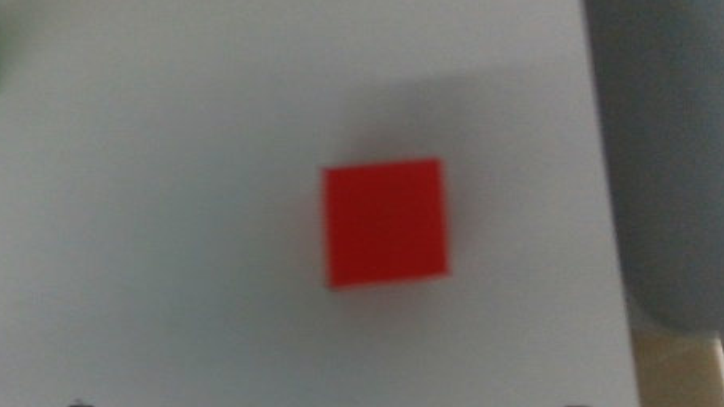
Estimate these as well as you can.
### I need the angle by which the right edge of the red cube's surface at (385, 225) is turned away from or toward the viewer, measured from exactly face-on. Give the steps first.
Normal (right, down, forward): [0.06, -0.09, -0.99]
Result: 5° away from the viewer

